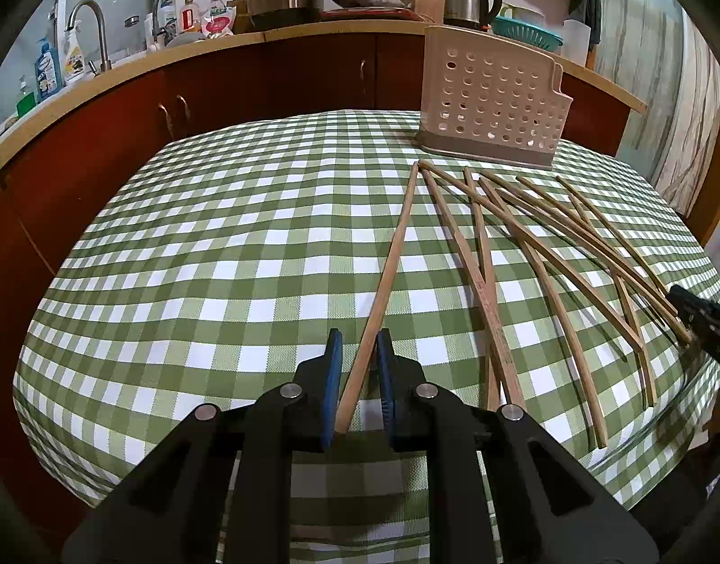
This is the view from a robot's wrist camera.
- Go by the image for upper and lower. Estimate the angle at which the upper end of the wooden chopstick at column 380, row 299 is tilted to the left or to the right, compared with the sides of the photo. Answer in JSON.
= {"direction": "right", "degrees": 17}
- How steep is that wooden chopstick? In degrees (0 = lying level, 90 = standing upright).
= 1 degree.
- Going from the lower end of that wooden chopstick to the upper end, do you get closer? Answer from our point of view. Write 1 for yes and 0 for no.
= 0
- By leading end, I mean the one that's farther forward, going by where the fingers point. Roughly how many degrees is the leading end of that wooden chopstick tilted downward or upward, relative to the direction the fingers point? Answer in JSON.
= {"direction": "up", "degrees": 31}
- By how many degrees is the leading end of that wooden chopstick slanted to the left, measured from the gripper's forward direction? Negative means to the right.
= -18
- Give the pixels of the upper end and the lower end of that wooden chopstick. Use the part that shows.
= column 418, row 162 and column 338, row 433
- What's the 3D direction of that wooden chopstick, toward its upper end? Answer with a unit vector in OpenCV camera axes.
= (0.27, -0.72, 0.64)
